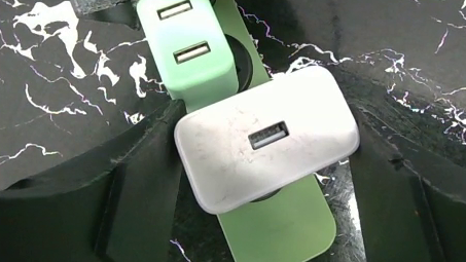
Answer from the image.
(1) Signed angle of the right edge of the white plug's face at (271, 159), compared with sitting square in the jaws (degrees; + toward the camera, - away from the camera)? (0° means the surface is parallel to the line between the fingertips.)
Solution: -4
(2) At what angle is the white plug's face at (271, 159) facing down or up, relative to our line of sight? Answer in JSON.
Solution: {"direction": "up", "degrees": 5}
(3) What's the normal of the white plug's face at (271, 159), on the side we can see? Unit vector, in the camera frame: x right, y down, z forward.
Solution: x=-0.02, y=-0.16, z=-0.99
